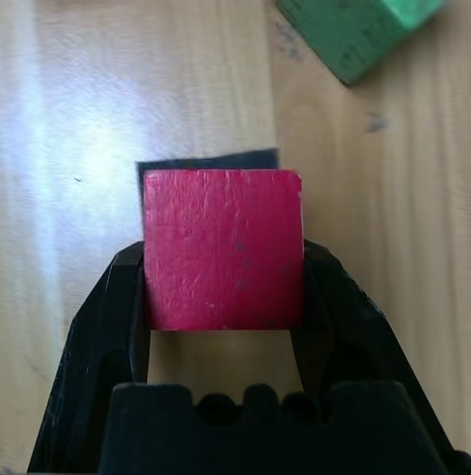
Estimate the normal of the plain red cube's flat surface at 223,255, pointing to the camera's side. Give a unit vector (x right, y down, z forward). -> [0.14, -0.02, -0.99]
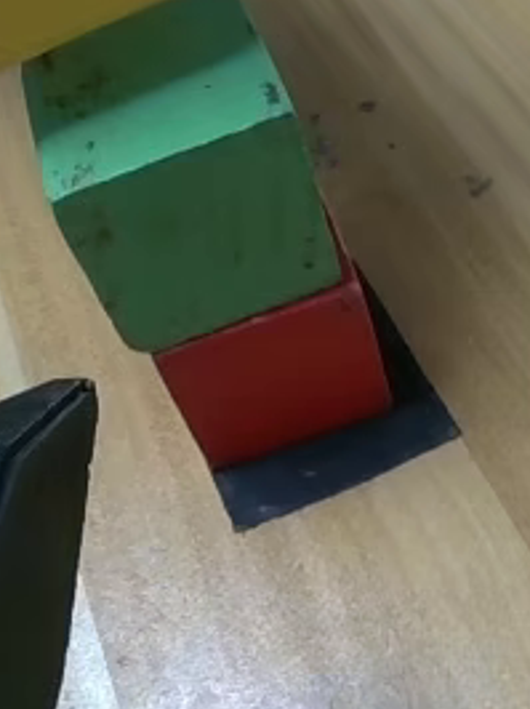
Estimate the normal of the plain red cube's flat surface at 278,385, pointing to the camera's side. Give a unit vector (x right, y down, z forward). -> [0.24, 0.69, -0.69]
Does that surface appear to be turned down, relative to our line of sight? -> yes
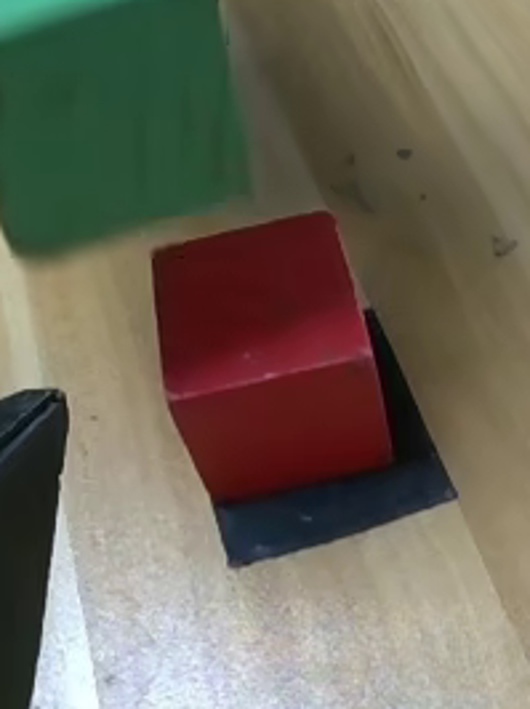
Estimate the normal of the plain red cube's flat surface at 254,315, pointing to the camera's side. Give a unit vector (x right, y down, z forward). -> [-0.15, -0.57, -0.81]
